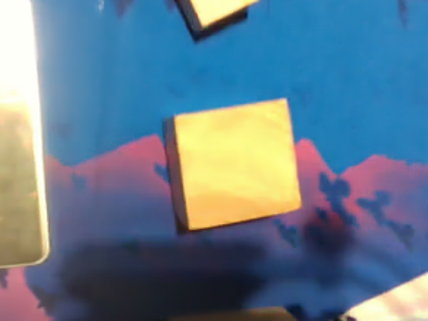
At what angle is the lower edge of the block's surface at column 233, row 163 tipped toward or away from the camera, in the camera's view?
away by 1 deg

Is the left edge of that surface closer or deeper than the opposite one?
closer

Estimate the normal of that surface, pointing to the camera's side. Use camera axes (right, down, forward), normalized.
[0.15, 0.02, -0.99]

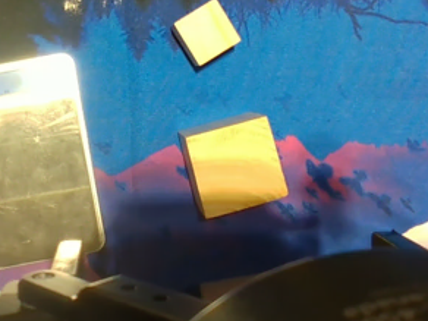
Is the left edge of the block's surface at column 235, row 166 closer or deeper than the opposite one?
closer

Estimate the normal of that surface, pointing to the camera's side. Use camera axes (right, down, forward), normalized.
[0.11, 0.10, -0.99]

